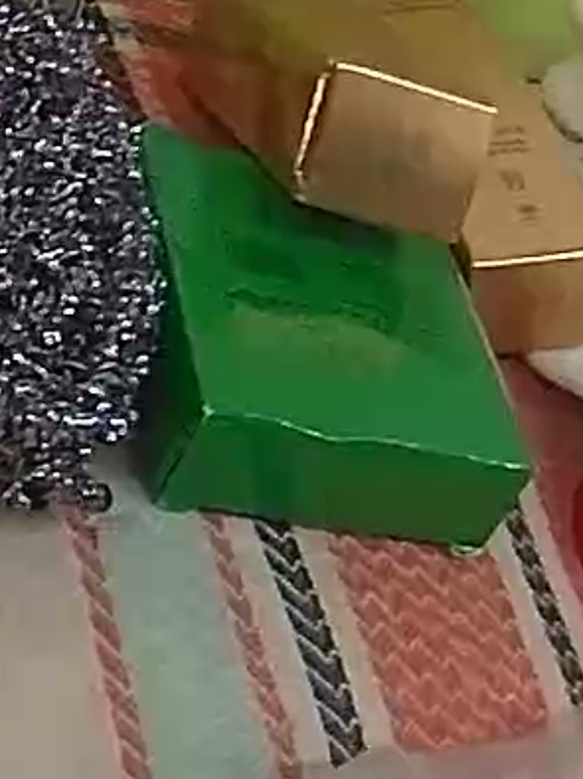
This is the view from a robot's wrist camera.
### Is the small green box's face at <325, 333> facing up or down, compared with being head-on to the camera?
up

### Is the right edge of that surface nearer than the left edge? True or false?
false

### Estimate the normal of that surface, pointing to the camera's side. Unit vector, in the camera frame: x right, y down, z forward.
(0.46, -0.63, -0.62)

